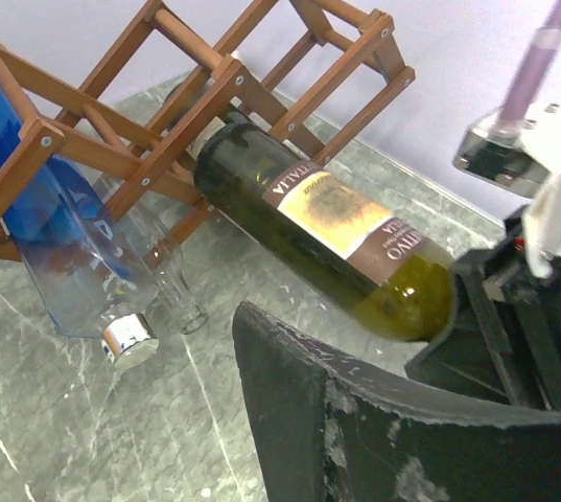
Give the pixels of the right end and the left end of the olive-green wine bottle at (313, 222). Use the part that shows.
(449, 324) and (197, 136)
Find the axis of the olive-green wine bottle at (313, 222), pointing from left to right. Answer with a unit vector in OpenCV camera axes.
(0.73, 0.63, -0.28)
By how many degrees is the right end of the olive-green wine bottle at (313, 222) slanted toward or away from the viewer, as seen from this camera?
toward by 17 deg
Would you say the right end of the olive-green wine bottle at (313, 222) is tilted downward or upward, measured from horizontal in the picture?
down
